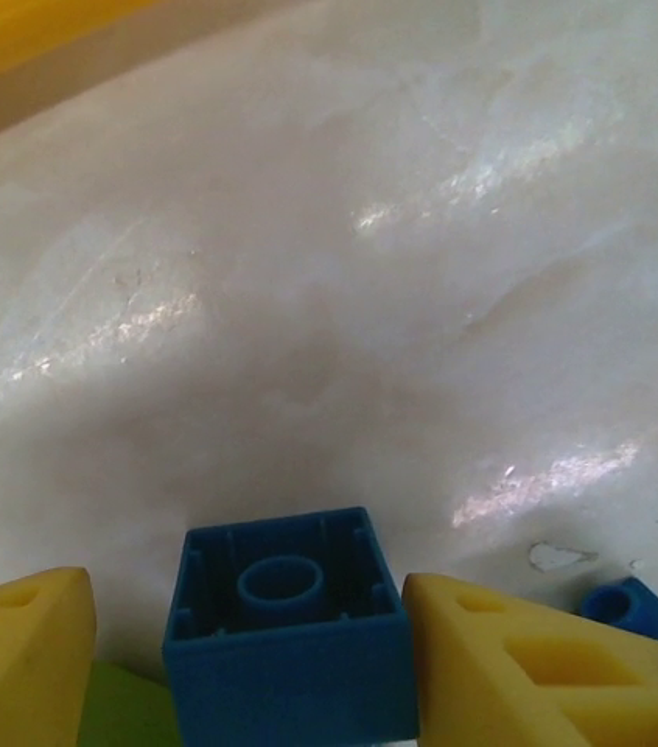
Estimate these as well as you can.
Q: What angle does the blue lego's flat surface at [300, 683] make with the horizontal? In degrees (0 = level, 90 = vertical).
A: 2 degrees
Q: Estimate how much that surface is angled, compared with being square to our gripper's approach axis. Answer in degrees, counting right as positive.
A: -1
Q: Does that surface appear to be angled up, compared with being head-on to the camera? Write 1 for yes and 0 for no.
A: 0
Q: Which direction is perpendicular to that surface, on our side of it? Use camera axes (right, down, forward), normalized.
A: (0.12, 0.19, -0.97)
